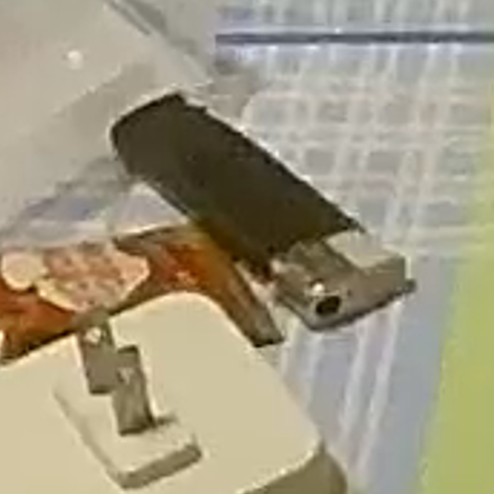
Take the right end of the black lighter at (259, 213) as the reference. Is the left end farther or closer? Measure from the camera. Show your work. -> Ends: left (132, 106); right (386, 319)
Axis, right to left (right, down, forward): [-0.56, -0.48, 0.67]
Result: Farther.
